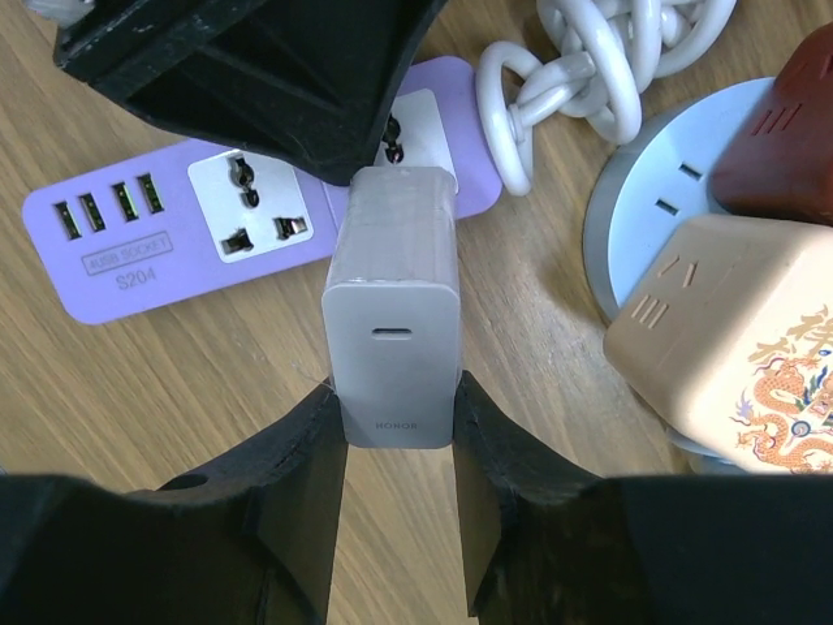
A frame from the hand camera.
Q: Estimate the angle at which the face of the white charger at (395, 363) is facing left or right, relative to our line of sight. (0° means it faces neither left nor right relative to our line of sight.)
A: 8° left
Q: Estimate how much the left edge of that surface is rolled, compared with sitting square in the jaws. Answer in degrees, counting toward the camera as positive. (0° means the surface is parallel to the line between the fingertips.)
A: -4
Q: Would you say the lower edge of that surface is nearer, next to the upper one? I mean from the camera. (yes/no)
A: no
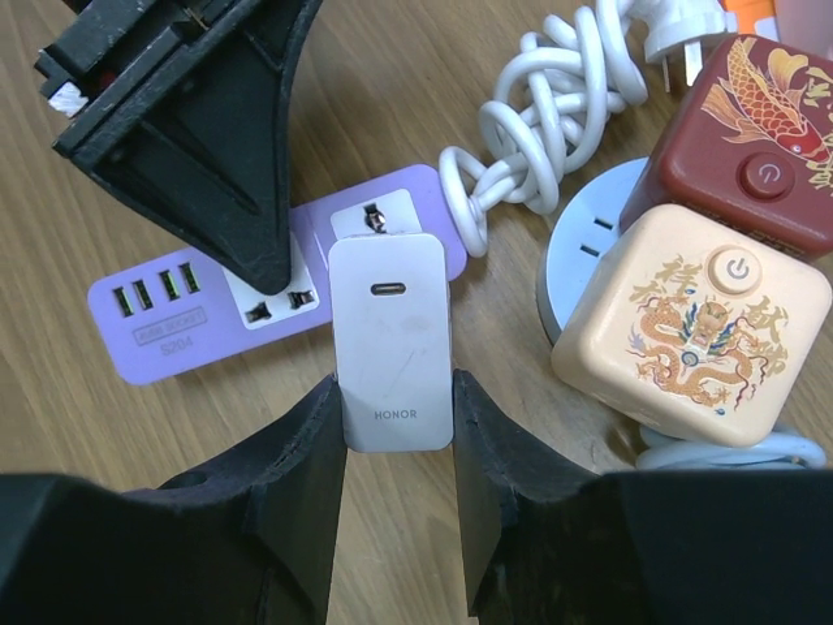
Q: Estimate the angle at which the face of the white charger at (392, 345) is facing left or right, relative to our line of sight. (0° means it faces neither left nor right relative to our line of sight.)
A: 2° left
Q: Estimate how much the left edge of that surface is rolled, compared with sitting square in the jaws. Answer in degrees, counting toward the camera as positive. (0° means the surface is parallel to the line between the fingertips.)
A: 1
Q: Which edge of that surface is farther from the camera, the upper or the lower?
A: lower
